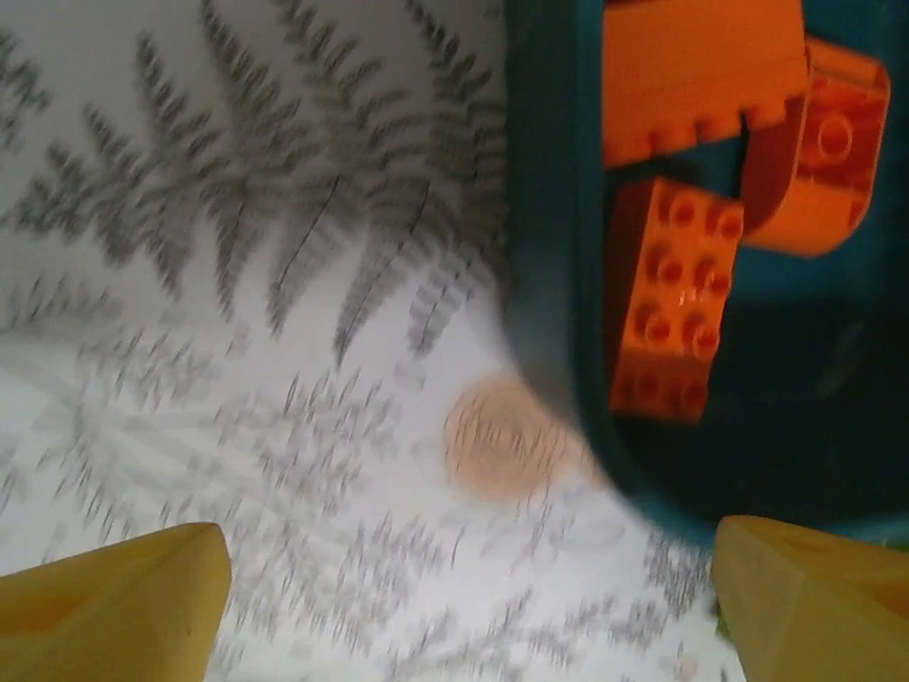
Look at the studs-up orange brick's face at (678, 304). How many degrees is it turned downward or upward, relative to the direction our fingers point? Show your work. Normal (right, down, forward): x=0.19, y=0.11, z=-0.98
Fingers: x=0.01, y=-0.43, z=0.90
Result: 19° upward
